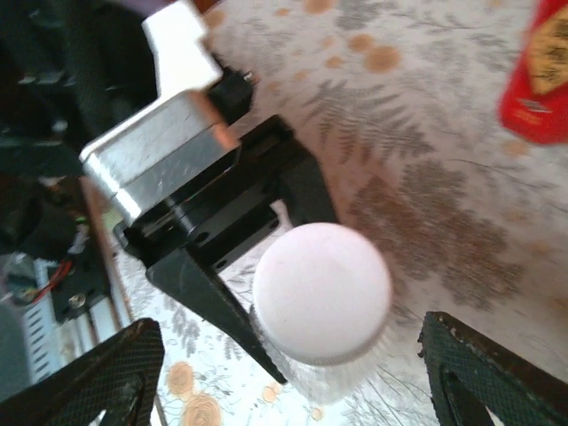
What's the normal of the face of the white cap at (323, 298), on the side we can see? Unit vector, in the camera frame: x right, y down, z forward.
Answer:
(-0.11, -0.41, -0.90)
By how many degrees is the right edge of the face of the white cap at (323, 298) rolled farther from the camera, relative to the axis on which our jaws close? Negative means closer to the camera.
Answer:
-5
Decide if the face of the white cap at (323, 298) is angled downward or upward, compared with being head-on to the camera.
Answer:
upward
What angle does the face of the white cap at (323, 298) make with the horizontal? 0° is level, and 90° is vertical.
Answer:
12°
